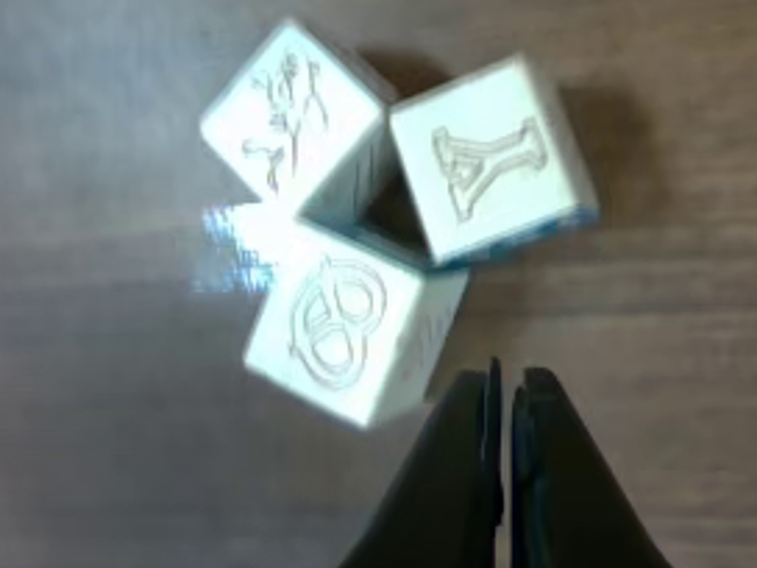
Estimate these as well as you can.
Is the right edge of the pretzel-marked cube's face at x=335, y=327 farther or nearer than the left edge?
Nearer.
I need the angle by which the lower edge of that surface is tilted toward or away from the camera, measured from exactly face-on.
Away from the camera by 6 degrees.
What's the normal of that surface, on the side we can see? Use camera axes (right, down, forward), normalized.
[-0.39, 0.06, -0.92]
